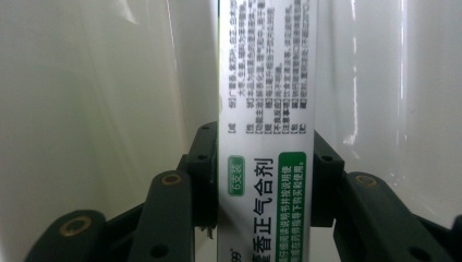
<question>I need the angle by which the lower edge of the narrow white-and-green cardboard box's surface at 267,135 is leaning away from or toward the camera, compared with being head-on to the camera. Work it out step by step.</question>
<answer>Normal (right, down, forward): [-0.04, 0.09, -0.99]
Result: away from the camera by 6 deg</answer>
